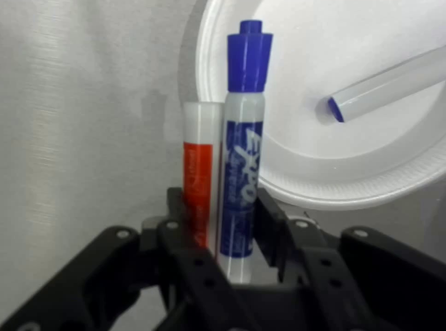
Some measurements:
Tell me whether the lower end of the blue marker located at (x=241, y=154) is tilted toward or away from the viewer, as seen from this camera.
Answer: Away
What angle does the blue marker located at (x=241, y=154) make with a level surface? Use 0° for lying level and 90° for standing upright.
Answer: 7°
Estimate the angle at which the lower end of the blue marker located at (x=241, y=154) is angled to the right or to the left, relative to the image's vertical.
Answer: 5° left
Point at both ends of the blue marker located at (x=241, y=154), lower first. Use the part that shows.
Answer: (x=231, y=282) and (x=252, y=20)
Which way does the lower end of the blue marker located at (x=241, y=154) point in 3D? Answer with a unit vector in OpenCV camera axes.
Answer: (-0.06, 0.97, 0.22)
